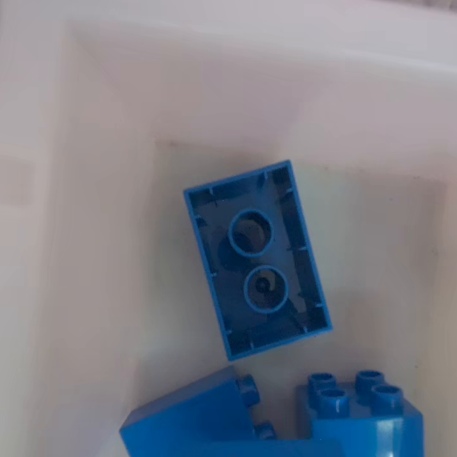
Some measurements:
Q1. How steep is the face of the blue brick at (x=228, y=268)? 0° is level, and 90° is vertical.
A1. 1°

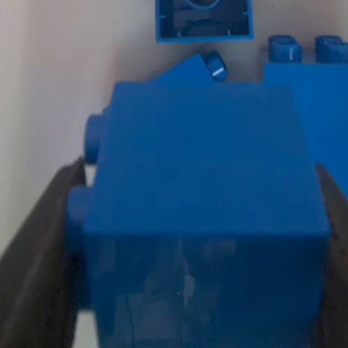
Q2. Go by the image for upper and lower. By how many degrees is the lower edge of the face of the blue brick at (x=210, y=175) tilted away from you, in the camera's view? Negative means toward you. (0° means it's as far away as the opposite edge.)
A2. -40

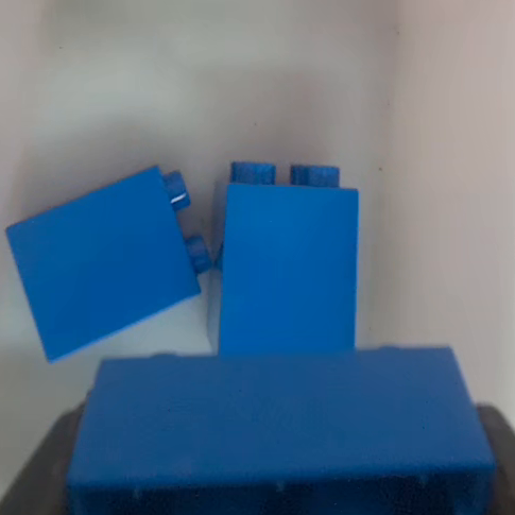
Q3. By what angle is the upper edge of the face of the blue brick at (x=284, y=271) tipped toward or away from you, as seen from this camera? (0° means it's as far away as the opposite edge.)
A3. toward by 7°

